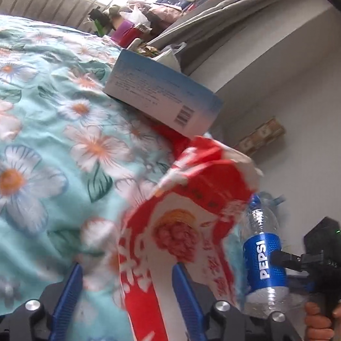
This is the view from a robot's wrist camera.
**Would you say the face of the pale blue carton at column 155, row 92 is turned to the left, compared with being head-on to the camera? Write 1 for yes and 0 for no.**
1

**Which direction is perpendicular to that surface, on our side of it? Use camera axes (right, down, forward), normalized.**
[-0.14, 0.36, -0.92]

